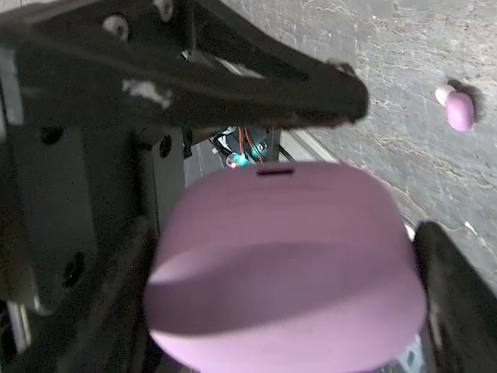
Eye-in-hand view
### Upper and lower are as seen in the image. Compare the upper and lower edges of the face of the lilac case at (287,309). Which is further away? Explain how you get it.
Normal (right, down, forward): x=-0.15, y=0.57, z=-0.81
Result: lower

